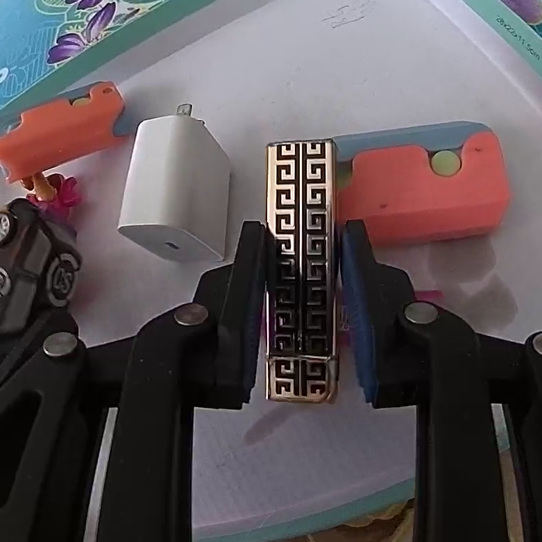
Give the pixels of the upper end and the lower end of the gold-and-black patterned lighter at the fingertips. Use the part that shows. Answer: <297, 140> and <302, 402>
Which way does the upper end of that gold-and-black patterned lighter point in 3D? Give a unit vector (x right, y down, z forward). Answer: [-0.01, -1.00, -0.01]
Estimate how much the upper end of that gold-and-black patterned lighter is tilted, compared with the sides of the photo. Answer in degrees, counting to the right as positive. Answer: -1
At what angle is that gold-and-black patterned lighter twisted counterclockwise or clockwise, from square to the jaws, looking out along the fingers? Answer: CCW by 1 degree.
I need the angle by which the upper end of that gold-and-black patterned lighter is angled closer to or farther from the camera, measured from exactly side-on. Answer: Closer by 1 degree.
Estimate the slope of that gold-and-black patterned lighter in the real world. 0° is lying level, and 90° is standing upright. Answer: 13 degrees.
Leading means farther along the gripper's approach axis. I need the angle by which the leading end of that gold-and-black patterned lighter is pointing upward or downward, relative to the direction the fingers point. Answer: Up by 56 degrees.
